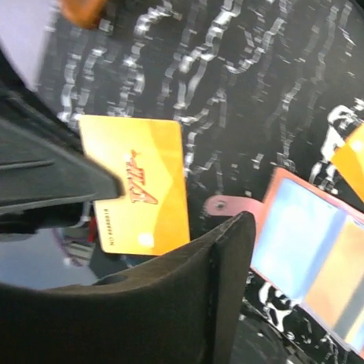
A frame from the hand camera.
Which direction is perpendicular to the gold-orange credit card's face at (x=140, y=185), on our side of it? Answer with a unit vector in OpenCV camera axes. x=-0.39, y=0.30, z=-0.87
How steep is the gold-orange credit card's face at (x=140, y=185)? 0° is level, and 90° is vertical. 33°
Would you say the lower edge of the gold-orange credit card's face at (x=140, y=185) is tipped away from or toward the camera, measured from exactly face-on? away
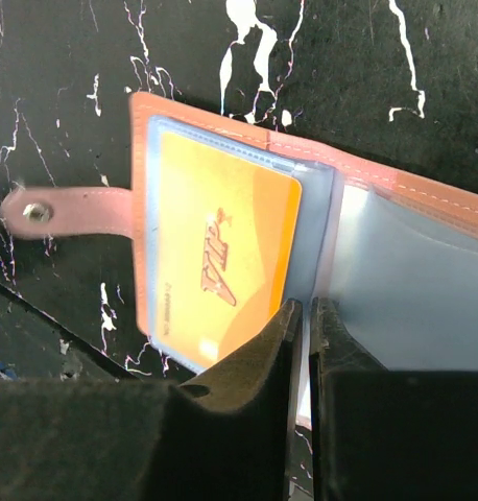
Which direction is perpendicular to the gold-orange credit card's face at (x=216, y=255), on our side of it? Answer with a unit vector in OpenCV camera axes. x=-0.67, y=0.24, z=-0.70
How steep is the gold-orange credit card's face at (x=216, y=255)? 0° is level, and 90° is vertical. 4°
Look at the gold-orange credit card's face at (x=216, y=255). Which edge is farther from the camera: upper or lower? lower
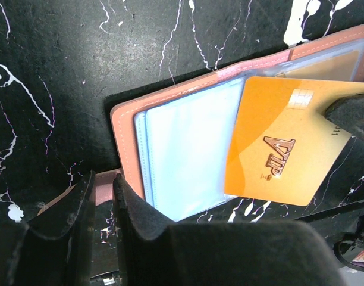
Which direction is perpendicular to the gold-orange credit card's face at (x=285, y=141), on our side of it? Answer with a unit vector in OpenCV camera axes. x=-0.13, y=0.56, z=-0.82
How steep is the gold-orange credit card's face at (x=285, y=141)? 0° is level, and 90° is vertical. 35°
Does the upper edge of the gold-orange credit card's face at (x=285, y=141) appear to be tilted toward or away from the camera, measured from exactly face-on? toward
